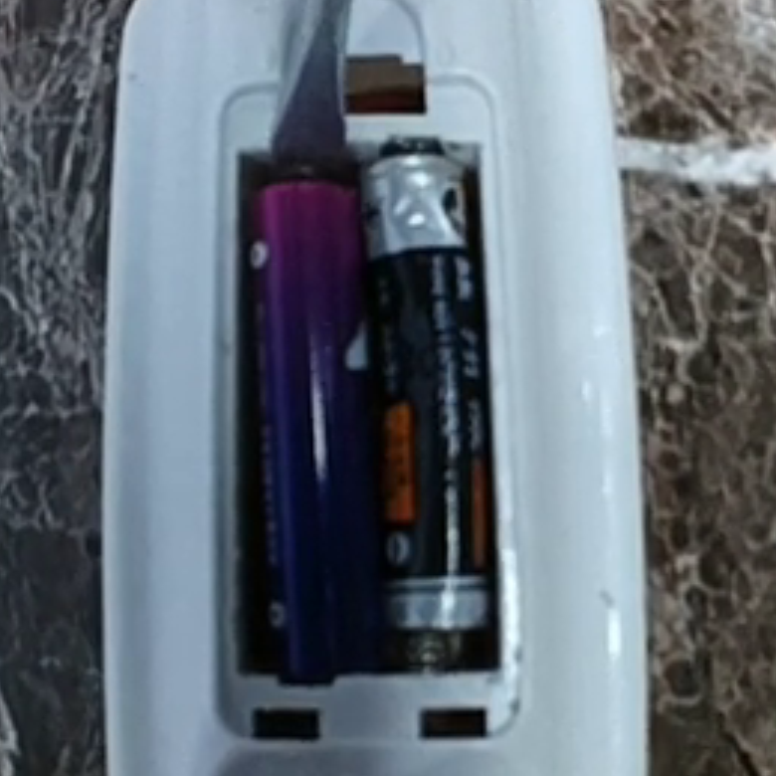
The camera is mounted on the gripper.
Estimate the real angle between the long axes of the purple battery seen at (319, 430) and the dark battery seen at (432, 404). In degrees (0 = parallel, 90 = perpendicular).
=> 1 degree.
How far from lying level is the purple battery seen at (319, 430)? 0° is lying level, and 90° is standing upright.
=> 10 degrees.
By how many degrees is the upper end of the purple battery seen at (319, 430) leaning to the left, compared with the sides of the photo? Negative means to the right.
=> 3
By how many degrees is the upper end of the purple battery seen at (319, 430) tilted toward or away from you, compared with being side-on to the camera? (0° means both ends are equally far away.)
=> Away from me by 7 degrees.
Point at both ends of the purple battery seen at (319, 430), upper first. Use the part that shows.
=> (306, 180) and (333, 681)
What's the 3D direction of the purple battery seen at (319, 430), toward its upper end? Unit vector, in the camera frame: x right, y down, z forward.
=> x=-0.06, y=-0.99, z=0.16
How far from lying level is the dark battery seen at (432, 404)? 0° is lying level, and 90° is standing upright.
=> 10 degrees.
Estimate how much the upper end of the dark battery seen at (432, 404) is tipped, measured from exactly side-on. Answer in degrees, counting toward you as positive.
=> -8
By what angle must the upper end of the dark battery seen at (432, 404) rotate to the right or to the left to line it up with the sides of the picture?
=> Turn it to the right by 3 degrees.
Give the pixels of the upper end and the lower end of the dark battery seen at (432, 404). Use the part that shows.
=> (418, 140) and (443, 669)
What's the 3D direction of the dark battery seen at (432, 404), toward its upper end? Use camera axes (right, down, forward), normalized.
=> x=-0.04, y=-0.99, z=0.15
